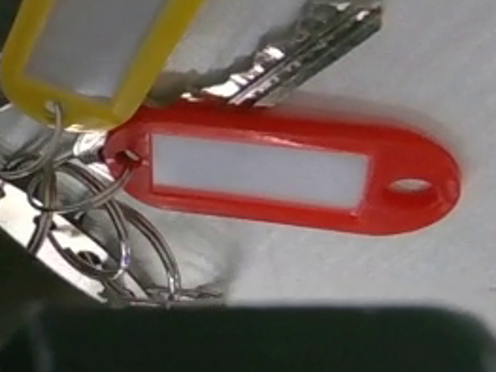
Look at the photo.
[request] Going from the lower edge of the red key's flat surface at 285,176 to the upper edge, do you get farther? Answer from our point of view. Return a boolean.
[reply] false
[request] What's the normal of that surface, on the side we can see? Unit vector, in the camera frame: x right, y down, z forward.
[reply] x=-0.13, y=0.69, z=-0.71
